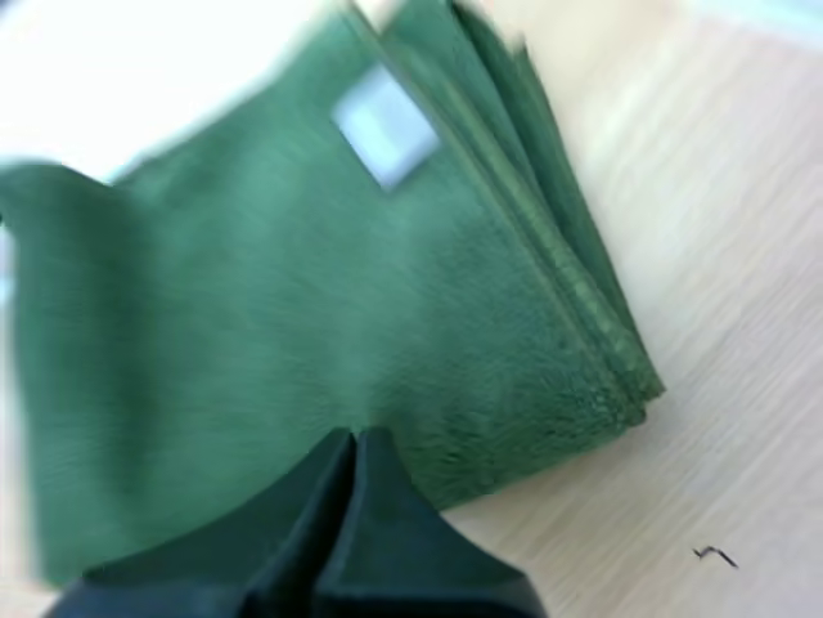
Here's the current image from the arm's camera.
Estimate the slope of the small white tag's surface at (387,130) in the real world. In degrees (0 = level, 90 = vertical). 15°.
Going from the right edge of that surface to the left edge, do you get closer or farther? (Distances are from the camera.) Farther.
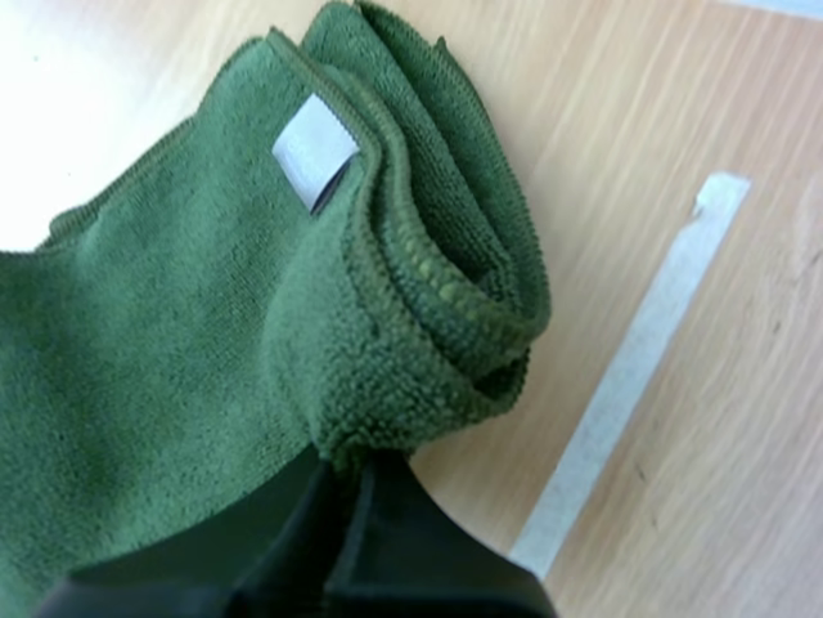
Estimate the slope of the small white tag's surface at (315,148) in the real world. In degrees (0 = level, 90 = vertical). 20°.
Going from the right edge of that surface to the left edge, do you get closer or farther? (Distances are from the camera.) Farther.
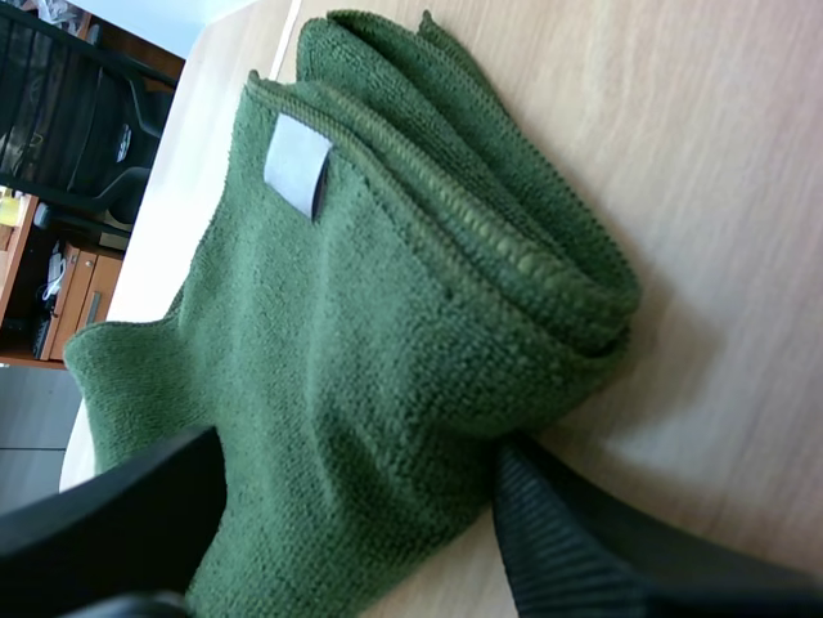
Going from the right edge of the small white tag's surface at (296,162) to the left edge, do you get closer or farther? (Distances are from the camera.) Farther.
